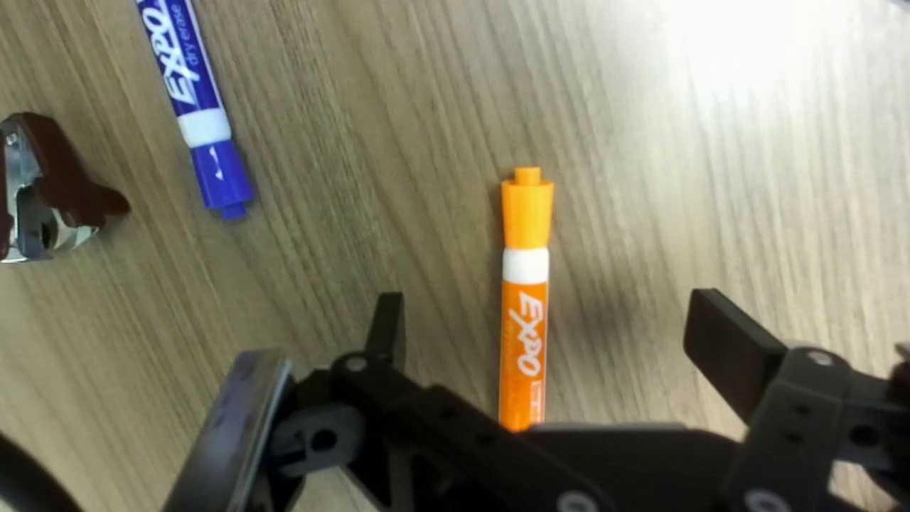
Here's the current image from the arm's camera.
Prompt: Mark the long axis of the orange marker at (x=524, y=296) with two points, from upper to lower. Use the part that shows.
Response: (x=527, y=167) and (x=521, y=431)

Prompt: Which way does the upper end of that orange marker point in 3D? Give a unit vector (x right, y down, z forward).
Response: (-0.01, -0.97, -0.24)

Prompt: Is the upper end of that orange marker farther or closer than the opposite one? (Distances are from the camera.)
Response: Closer.

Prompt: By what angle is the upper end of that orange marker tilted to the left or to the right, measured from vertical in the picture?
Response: Right by 1°.

